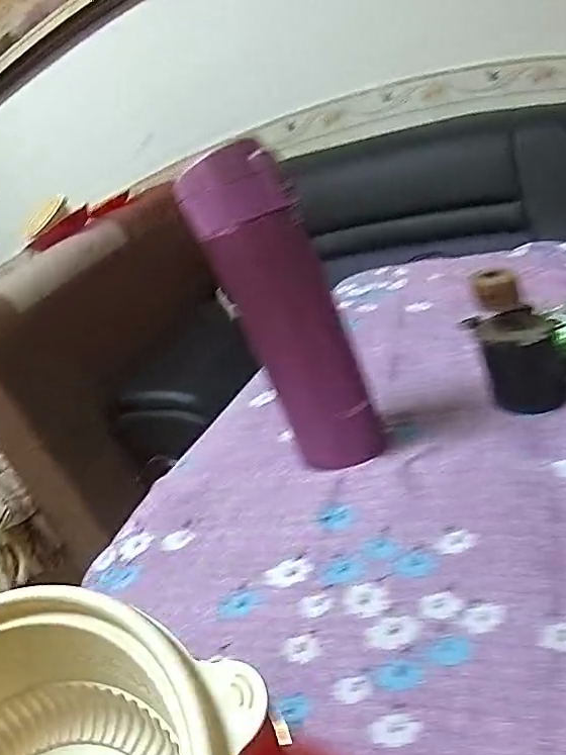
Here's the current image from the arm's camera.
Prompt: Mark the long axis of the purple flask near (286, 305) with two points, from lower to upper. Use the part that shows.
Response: (351, 465) and (209, 152)

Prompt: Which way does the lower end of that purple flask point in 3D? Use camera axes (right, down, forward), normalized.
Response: [0.36, 0.89, 0.30]

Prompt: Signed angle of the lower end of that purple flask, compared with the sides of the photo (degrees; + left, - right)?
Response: -24

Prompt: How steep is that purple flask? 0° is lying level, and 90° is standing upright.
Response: 84 deg

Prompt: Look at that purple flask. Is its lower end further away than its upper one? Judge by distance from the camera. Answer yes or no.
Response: Yes

